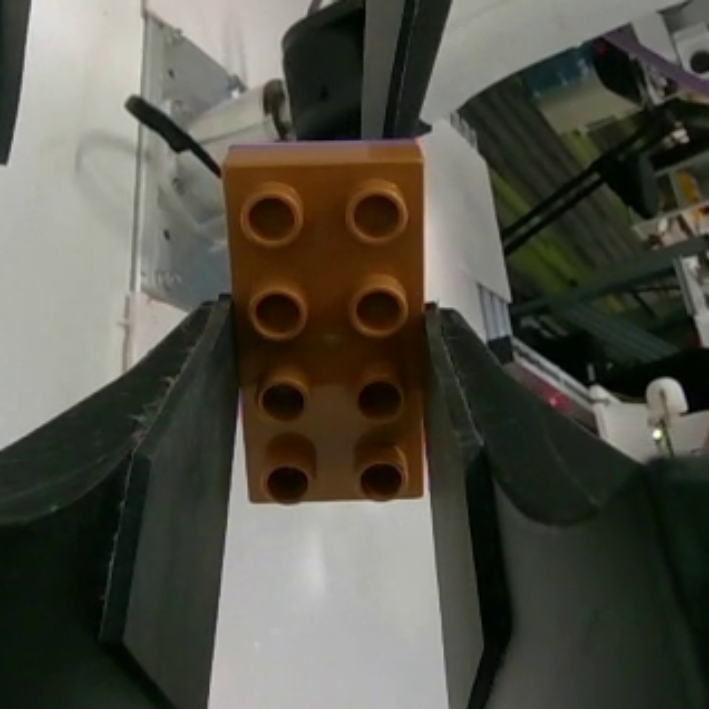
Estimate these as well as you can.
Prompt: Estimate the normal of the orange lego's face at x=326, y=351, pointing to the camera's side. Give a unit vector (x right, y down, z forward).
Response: x=0.03, y=0.45, z=-0.89

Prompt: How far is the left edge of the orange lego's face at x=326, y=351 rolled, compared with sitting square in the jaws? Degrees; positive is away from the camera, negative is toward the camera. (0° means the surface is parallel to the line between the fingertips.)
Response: -2

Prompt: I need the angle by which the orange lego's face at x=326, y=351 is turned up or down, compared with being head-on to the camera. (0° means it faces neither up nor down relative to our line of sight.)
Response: Down by 27°.

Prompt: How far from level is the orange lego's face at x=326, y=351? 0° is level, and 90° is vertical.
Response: 71°.

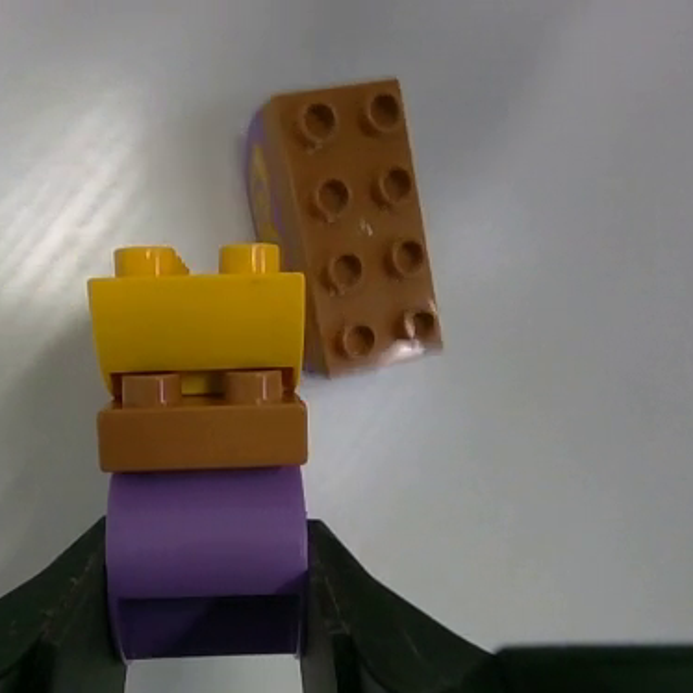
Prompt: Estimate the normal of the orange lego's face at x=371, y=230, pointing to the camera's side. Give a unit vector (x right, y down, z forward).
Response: x=0.36, y=-0.02, z=-0.93

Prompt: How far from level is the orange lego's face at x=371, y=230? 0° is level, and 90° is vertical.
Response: 6°.

